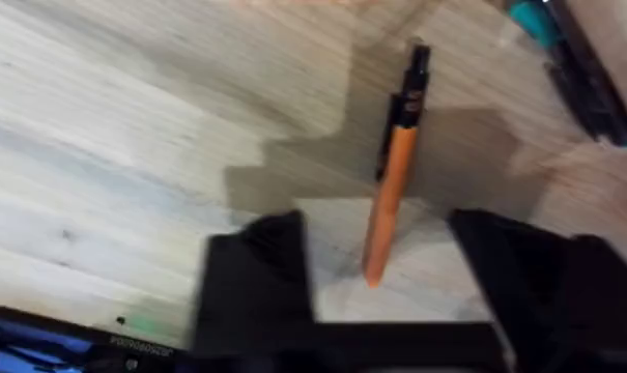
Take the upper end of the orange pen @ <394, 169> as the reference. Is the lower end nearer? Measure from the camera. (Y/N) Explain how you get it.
Ends: lower <368, 286>; upper <421, 45>
Axis, upper to lower (right, down, forward): (-0.04, 0.79, 0.61)
Result: N
